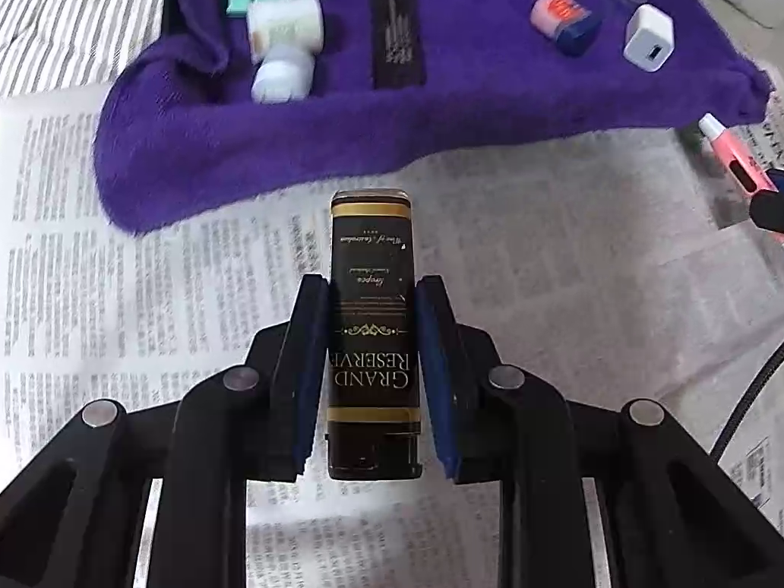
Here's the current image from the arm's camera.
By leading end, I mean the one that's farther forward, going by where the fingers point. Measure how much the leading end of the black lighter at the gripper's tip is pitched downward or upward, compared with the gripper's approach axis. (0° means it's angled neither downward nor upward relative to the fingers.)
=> 47 degrees up.
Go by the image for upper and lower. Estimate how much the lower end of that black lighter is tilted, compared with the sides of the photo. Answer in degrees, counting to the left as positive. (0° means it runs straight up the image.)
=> -2
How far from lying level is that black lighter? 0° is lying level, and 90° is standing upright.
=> 2 degrees.
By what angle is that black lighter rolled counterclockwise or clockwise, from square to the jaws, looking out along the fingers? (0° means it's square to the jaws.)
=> 3 degrees CCW.
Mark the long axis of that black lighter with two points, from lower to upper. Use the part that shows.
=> 378,481 and 367,190
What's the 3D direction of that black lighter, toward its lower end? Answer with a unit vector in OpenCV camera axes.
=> (0.05, 0.98, -0.21)
